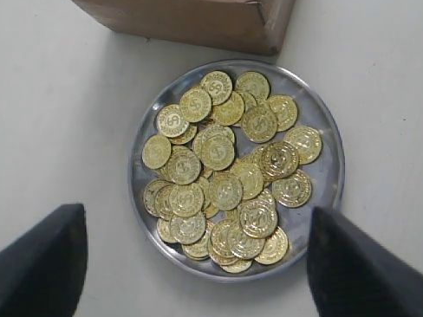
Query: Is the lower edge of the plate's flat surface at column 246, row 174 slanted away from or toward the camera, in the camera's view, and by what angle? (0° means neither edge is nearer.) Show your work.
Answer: Normal (right, down, forward): [-0.24, -0.15, -0.96]
Result: toward by 7 deg
